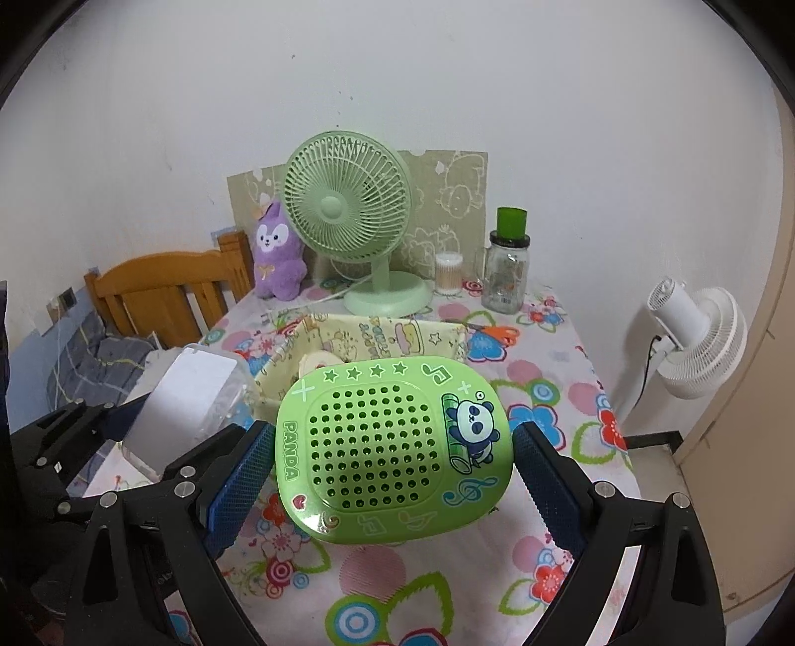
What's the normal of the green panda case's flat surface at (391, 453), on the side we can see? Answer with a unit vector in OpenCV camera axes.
x=0.04, y=-0.62, z=-0.78

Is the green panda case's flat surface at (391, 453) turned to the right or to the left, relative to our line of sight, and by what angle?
1° to the right.

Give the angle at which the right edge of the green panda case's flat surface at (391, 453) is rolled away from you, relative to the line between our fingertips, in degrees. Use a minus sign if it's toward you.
2

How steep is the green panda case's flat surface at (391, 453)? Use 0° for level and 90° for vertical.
20°.

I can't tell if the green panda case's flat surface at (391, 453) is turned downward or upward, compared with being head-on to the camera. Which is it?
Upward.

